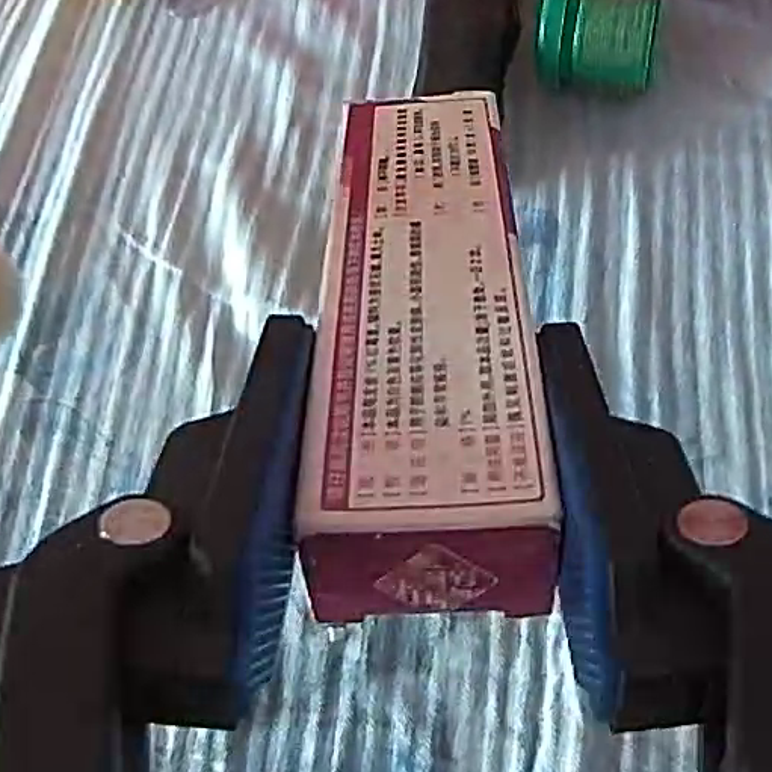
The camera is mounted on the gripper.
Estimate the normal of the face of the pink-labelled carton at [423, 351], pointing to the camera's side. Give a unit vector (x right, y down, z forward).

[-0.09, -0.70, -0.71]

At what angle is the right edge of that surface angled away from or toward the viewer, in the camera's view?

5 degrees toward the viewer.

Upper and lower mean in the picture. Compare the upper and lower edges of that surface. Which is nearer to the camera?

The lower edge.

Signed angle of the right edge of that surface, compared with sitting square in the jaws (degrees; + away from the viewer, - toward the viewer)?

-4

